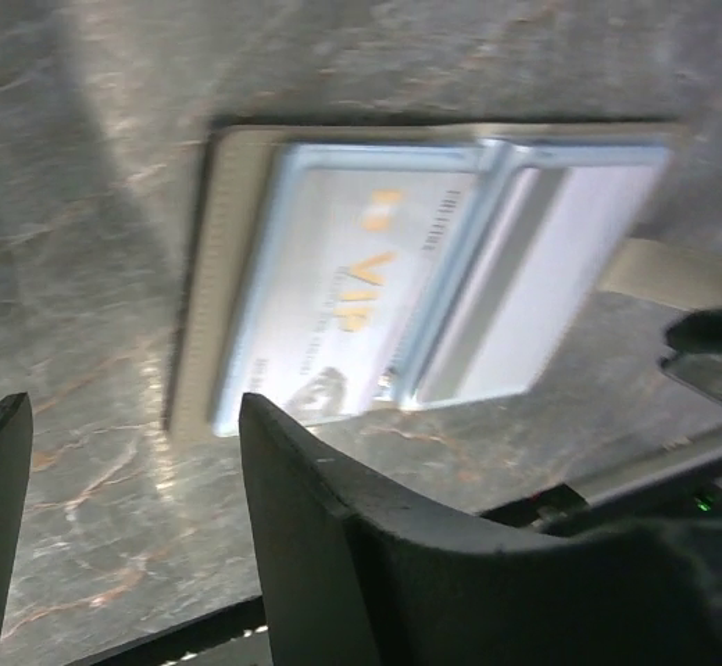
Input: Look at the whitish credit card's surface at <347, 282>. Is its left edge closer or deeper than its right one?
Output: Closer.
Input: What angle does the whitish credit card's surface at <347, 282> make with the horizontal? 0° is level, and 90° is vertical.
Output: 2°.
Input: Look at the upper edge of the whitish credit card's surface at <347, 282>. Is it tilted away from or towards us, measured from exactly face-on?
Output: Towards.
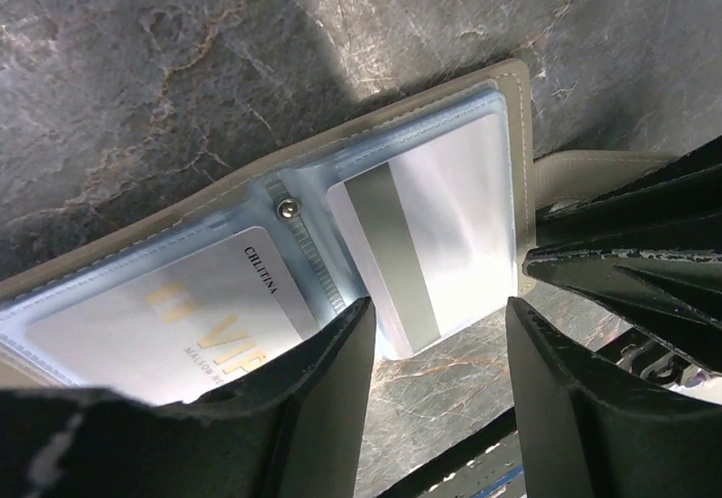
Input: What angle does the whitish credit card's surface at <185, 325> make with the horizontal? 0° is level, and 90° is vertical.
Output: 5°.
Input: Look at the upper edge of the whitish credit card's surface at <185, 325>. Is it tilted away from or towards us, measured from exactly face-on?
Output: Towards.
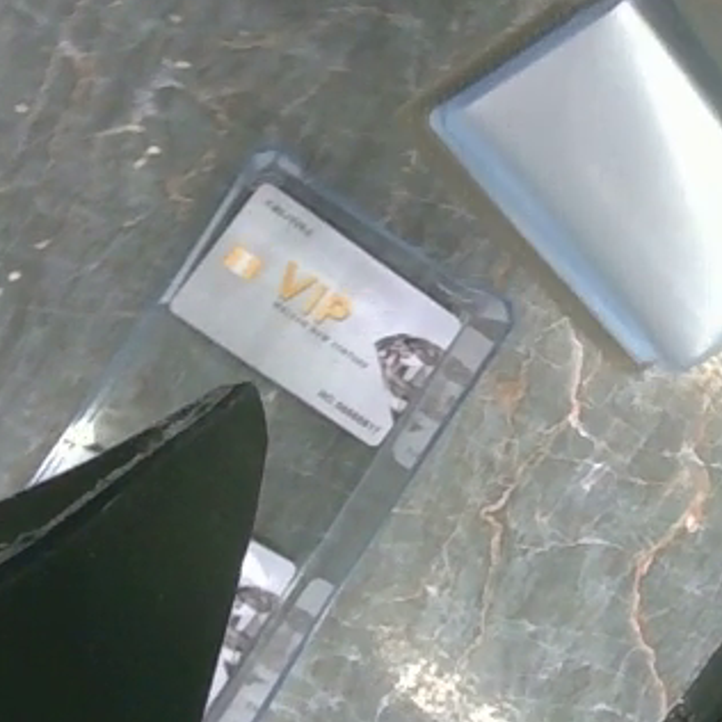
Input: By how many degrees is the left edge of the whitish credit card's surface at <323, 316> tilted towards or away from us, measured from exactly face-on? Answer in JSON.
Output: {"direction": "towards", "degrees": 4}
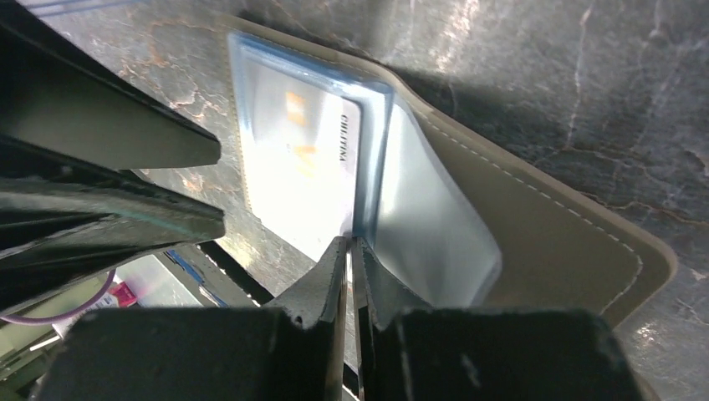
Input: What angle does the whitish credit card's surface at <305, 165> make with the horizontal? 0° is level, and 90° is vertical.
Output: 5°.
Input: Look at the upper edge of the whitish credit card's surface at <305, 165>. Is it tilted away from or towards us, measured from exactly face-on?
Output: Towards.
